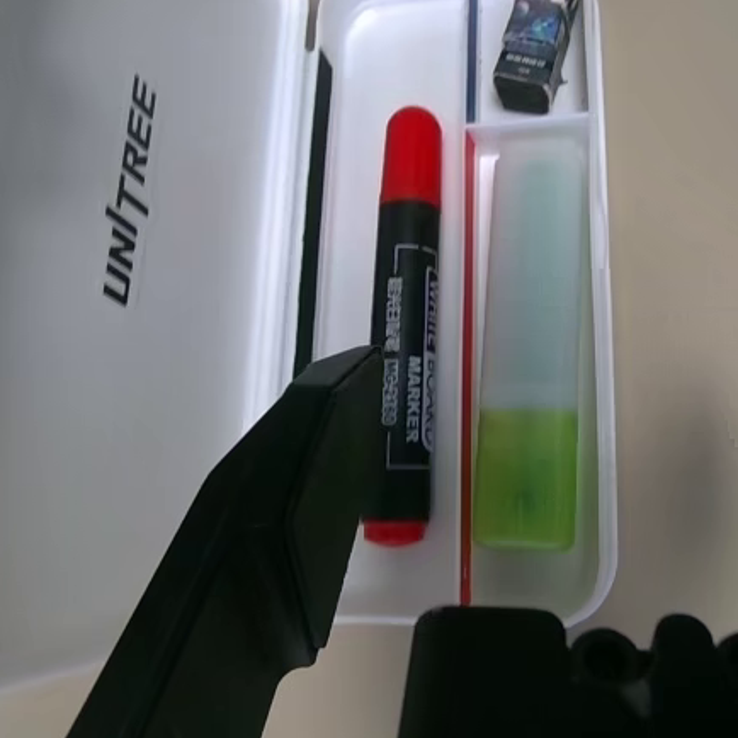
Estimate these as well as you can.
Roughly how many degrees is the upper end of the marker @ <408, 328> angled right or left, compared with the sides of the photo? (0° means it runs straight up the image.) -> 0 degrees
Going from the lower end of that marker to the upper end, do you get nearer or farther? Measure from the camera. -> farther
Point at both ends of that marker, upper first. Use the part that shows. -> <410, 107> and <406, 544>
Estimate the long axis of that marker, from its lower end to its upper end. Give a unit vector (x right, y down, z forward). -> x=0.02, y=-0.98, z=0.22
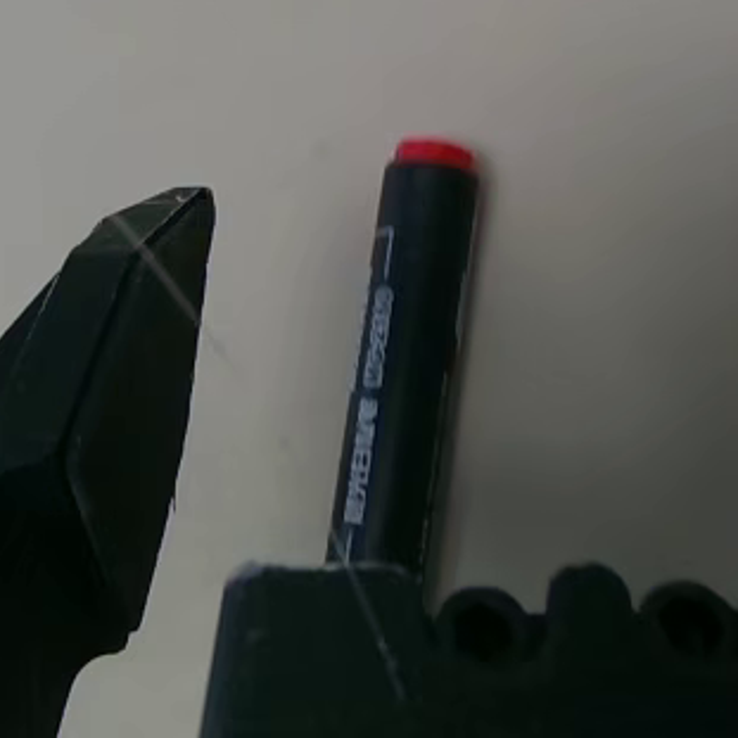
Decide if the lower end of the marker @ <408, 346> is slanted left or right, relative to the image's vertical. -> left
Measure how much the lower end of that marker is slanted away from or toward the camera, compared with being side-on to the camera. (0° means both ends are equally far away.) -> 11 degrees toward
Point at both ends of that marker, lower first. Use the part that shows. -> <375, 568> and <439, 140>
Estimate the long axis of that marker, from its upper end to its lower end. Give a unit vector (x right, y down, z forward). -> x=-0.16, y=0.98, z=-0.15
